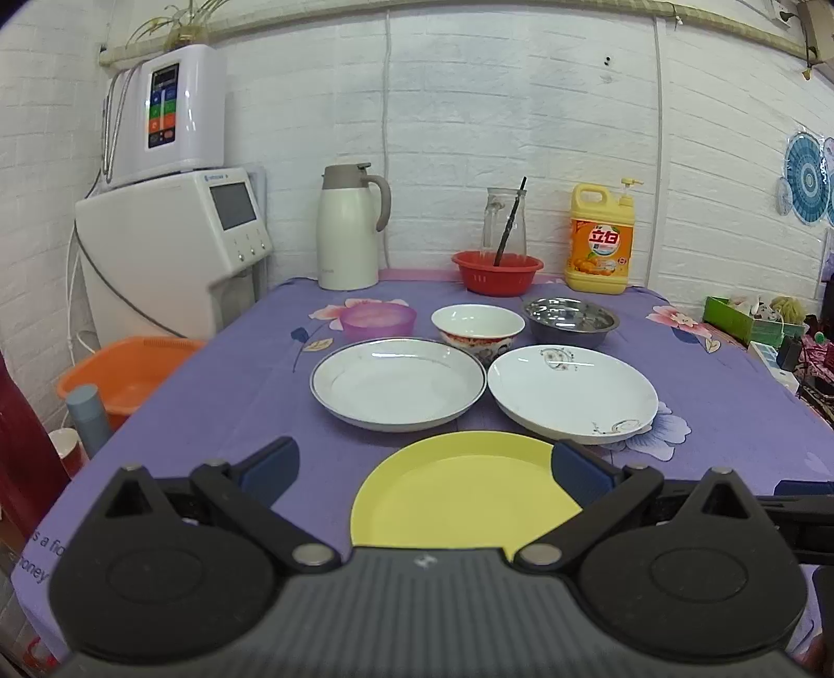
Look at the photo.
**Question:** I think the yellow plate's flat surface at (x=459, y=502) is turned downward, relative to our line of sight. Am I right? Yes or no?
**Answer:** no

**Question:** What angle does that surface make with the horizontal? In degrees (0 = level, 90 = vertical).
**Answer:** 2 deg

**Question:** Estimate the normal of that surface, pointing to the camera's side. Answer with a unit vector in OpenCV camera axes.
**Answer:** (0.01, -0.90, -0.43)

